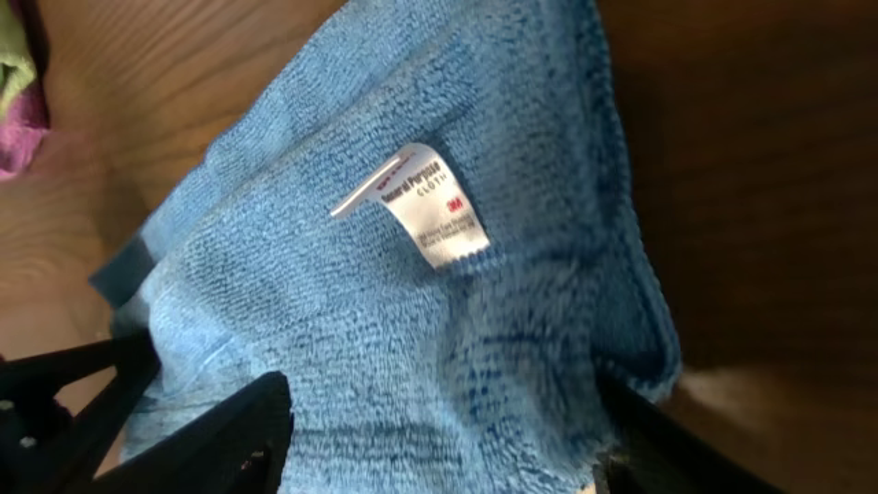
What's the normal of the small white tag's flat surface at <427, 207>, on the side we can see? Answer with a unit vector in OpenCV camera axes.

(-0.54, 0.31, -0.78)

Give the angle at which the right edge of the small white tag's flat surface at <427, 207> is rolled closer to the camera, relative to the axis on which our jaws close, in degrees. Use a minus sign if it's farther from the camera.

32

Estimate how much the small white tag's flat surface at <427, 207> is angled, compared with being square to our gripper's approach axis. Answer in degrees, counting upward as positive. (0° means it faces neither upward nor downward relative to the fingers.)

3

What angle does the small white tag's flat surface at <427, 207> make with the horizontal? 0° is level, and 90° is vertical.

9 degrees

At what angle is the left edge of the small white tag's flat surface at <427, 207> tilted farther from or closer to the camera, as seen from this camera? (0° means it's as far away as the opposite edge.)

farther by 35 degrees

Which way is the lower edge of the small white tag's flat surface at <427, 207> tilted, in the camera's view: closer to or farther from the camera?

farther

